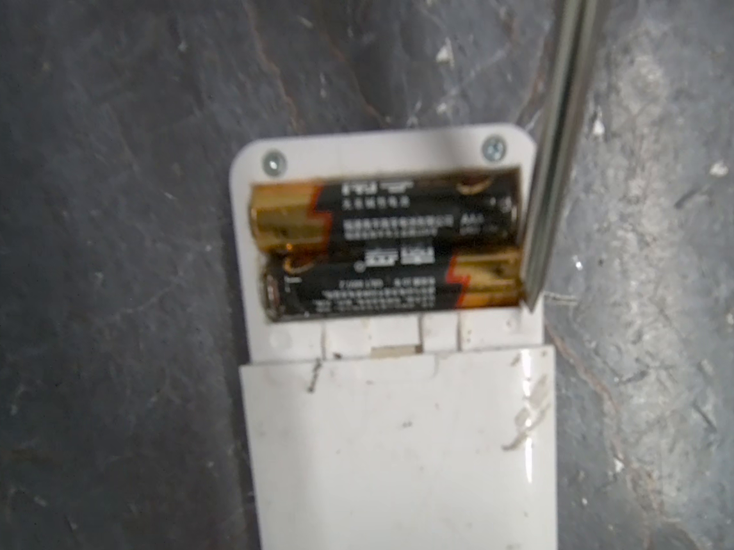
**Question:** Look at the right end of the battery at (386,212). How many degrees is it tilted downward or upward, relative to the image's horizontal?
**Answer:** upward by 3 degrees

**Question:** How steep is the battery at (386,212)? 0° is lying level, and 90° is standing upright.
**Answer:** 3 degrees

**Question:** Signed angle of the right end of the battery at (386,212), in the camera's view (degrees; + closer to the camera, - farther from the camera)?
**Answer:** 1

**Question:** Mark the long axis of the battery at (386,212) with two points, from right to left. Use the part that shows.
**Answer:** (519,204) and (250,220)

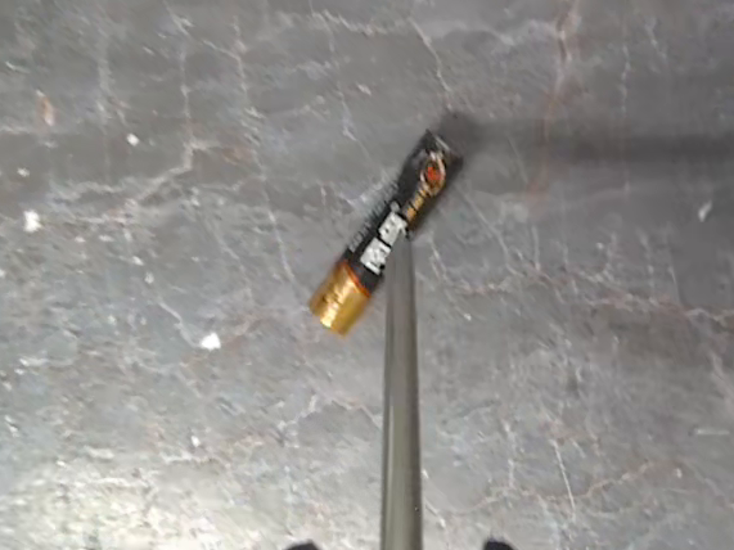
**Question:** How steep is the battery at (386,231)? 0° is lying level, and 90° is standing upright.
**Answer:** 9 degrees

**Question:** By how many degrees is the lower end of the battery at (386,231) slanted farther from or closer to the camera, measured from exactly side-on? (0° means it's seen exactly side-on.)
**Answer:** farther from the camera by 3 degrees

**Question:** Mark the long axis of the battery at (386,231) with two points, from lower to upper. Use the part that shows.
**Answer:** (323,323) and (447,141)

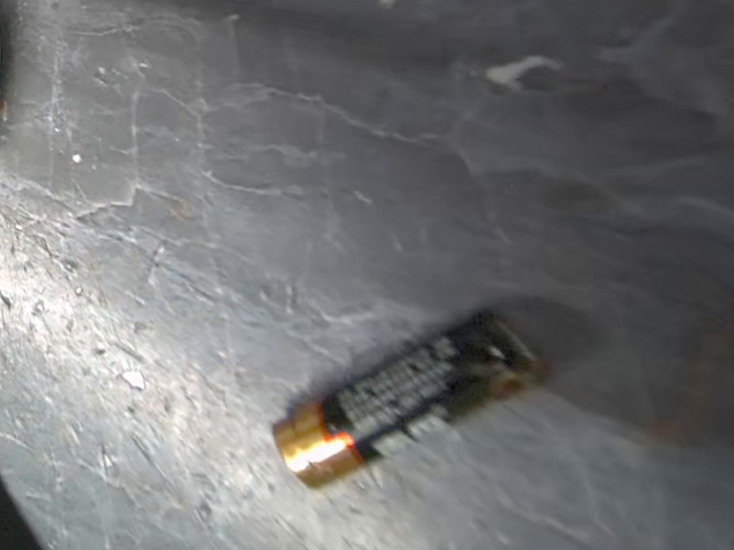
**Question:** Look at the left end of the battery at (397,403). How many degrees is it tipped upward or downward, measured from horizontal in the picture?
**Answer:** downward by 28 degrees

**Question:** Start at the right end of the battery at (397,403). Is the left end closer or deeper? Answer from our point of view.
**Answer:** deeper

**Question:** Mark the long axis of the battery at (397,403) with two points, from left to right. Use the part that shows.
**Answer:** (285,463) and (522,338)

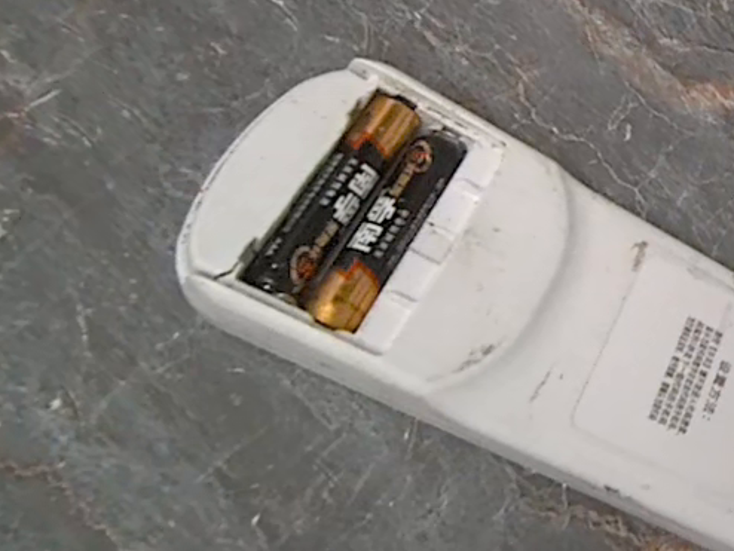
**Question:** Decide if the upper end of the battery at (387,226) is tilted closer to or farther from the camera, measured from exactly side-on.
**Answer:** farther from the camera

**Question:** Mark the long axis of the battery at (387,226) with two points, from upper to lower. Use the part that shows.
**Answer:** (446,133) and (324,327)

